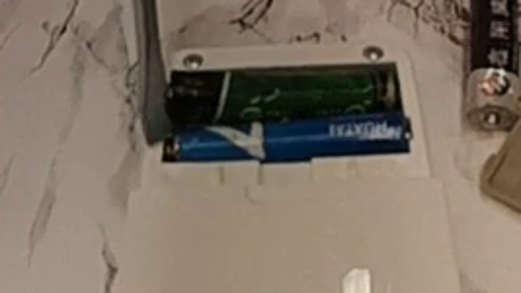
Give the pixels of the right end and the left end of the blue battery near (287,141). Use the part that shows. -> (411,133) and (164,148)
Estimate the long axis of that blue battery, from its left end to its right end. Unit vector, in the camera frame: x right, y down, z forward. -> x=1.00, y=-0.06, z=-0.07
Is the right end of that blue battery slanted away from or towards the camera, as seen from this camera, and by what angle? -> Towards by 1°.
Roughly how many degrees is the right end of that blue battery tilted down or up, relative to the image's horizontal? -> Up by 3°.
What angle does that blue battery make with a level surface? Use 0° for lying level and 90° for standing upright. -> 19°.
